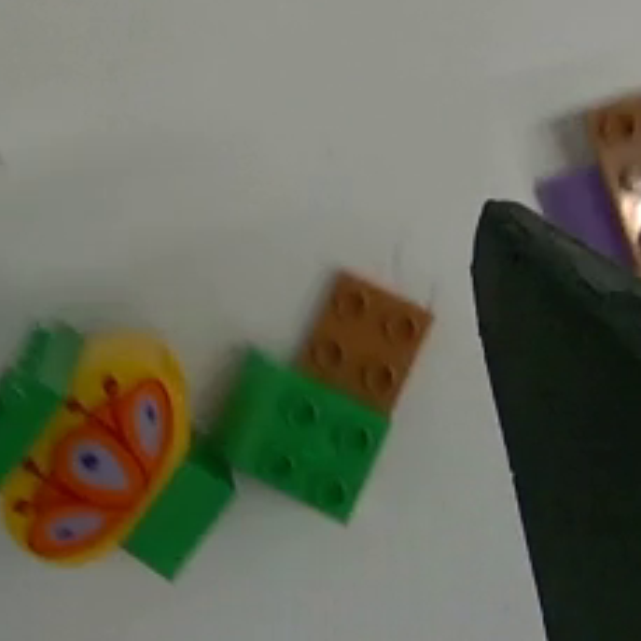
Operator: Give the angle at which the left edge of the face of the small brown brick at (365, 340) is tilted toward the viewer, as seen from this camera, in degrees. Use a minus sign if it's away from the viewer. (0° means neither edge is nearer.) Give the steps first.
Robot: Normal (right, down, forward): (-0.08, 0.03, -1.00)
Result: -2
